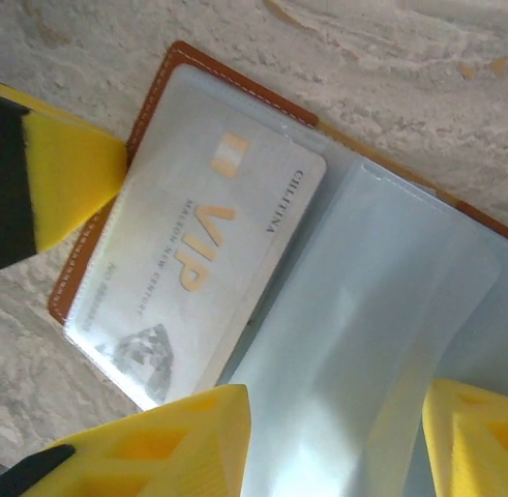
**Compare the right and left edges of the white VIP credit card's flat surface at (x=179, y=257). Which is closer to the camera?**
The right edge

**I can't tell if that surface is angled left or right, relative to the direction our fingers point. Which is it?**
Left

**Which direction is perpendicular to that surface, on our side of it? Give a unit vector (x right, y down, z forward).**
x=-0.53, y=-0.02, z=-0.85

